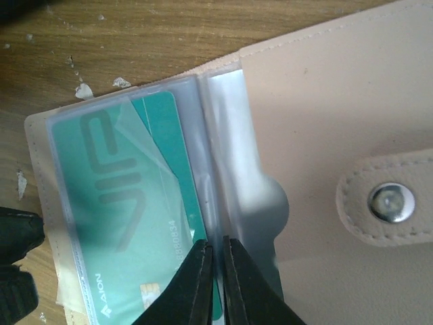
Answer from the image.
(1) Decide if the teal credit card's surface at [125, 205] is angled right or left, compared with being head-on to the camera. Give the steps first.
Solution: Normal (right, down, forward): (-0.21, 0.08, -0.97)
Result: left
